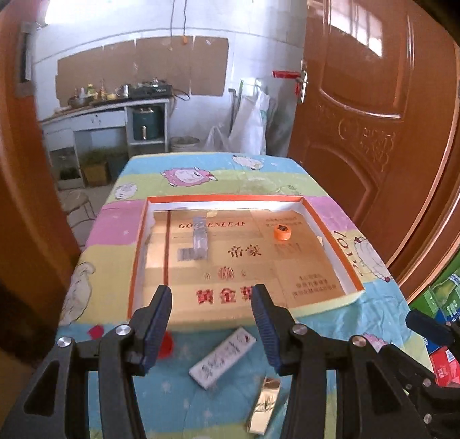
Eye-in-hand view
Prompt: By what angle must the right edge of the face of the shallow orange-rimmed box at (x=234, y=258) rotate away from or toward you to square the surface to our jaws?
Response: Turn it 3° toward me.

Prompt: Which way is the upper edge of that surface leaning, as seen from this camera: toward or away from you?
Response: Away.

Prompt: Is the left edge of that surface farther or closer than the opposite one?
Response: Closer.

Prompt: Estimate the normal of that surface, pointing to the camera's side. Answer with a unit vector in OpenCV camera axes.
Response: (0.11, -0.78, -0.62)

